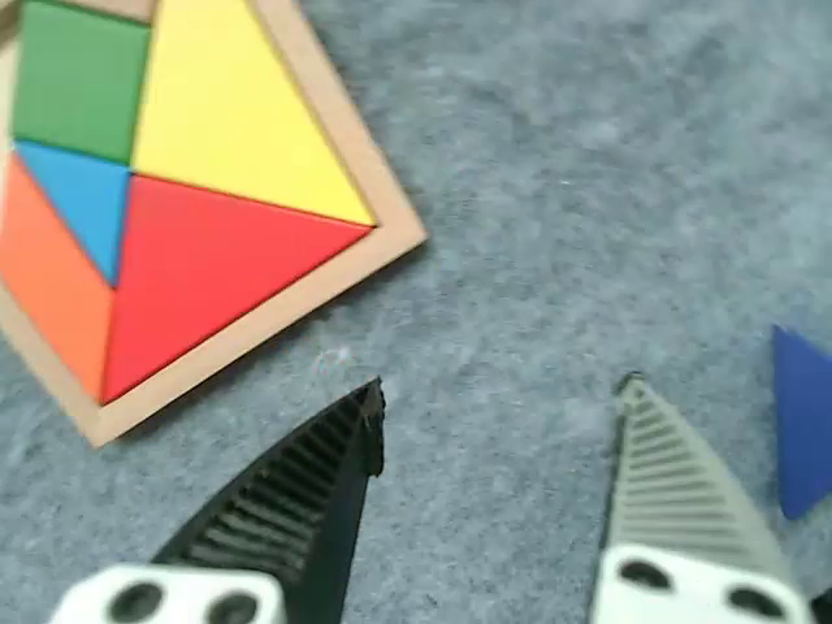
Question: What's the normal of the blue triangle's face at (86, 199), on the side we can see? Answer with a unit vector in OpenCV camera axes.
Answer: (-0.06, 0.24, -0.97)

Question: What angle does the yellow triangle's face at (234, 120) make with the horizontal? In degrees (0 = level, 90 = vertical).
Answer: 1°

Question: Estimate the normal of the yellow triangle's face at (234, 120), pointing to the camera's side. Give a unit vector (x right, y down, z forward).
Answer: (-0.03, 0.22, -0.97)

